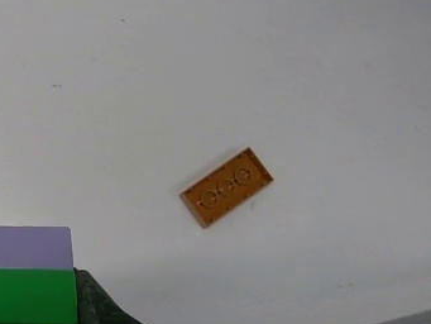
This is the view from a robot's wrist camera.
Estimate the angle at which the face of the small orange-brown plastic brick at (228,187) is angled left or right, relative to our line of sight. Right by 22°.
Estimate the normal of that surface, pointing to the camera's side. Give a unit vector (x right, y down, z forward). x=0.35, y=-0.18, z=-0.92
